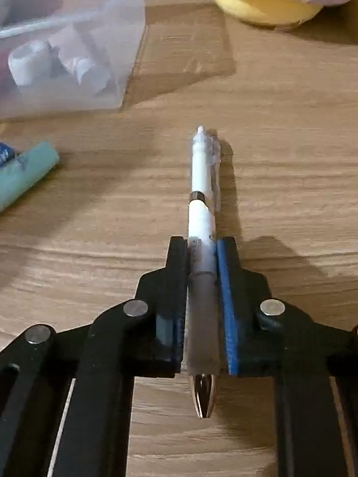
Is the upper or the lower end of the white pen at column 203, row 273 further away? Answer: upper
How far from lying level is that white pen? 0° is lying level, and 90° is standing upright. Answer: 11 degrees
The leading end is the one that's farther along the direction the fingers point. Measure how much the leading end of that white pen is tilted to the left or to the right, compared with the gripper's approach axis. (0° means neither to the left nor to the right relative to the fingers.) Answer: 1 degree right
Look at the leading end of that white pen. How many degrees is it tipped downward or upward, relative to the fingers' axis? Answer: 24 degrees up
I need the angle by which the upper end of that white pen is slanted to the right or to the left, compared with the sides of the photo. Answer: 0 degrees
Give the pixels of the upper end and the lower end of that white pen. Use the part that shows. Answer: column 204, row 126 and column 202, row 417
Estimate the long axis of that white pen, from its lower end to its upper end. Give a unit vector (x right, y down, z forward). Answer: [0.06, -0.78, 0.63]
